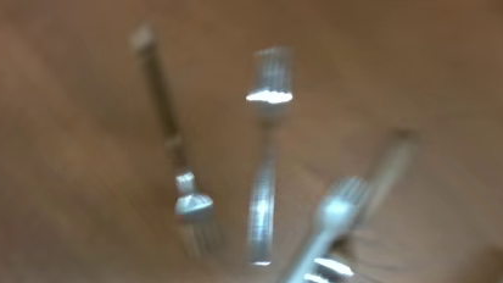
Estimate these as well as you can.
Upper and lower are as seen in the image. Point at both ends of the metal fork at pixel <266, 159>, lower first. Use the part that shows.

<258, 264> and <274, 46>

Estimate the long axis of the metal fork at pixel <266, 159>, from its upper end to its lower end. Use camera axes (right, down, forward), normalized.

(-0.08, 0.97, -0.21)

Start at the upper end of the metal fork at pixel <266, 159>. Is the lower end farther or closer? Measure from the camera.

closer

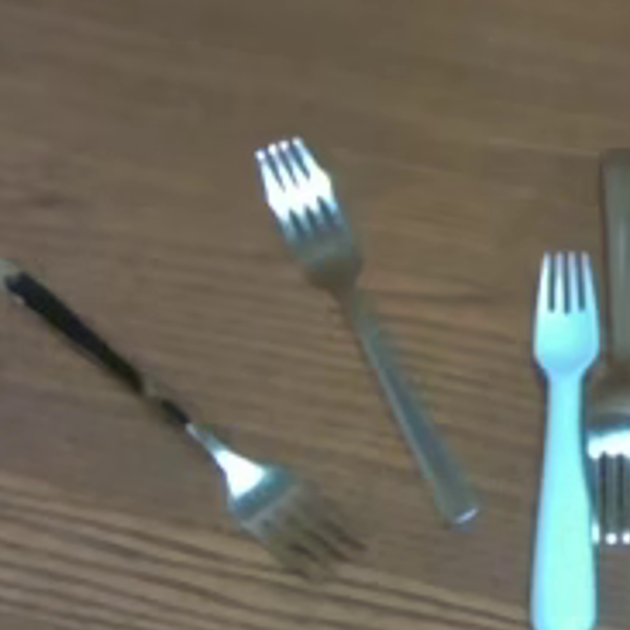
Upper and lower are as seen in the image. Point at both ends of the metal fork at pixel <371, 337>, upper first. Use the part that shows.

<272, 143> and <464, 520>

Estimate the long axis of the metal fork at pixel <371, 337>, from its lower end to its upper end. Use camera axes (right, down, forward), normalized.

(-0.34, -0.75, 0.57)

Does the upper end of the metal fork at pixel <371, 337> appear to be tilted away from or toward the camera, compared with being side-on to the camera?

away

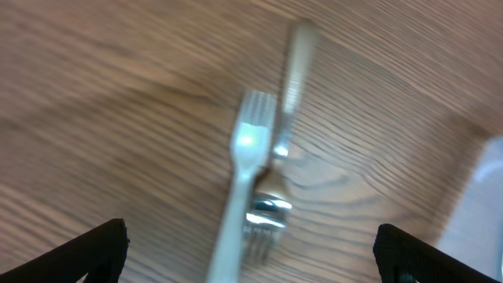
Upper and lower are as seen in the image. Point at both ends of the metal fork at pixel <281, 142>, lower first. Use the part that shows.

<257, 264> and <305, 19>

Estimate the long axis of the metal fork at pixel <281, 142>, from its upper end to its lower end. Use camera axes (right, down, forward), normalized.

(-0.20, 0.98, -0.07)

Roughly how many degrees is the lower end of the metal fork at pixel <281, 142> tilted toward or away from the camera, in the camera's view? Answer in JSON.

{"direction": "toward", "degrees": 6}

